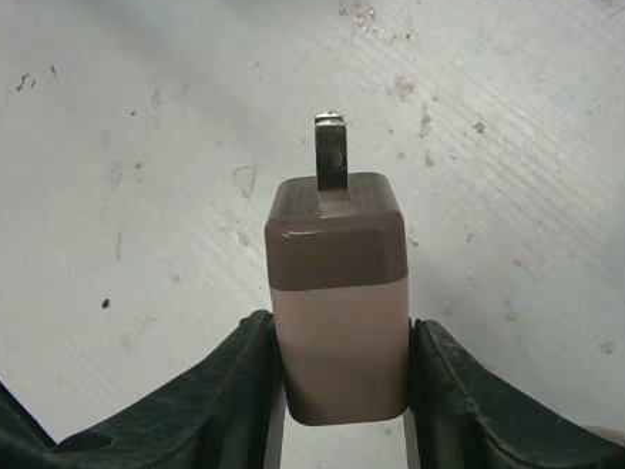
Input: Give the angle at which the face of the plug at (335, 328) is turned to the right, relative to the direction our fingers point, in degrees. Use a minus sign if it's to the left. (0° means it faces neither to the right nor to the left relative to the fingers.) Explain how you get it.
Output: Normal (right, down, forward): (-0.03, 0.33, -0.94)
Fingers: (0.04, -0.74, 0.67)
Result: 2
